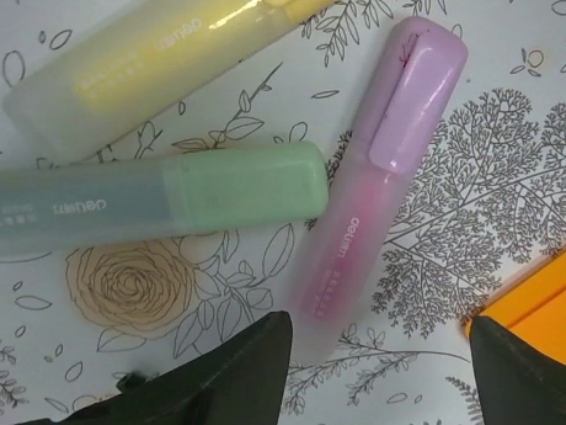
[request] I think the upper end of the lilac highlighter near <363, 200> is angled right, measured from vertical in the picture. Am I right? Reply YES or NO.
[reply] YES
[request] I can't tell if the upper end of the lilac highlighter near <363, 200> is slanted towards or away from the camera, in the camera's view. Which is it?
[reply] towards the camera
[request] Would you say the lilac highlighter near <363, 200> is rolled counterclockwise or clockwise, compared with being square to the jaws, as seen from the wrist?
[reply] clockwise
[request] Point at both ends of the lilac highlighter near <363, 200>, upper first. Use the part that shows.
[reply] <439, 25> and <294, 363>
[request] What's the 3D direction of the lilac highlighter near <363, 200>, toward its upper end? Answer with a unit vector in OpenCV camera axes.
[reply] x=0.34, y=-0.90, z=-0.27
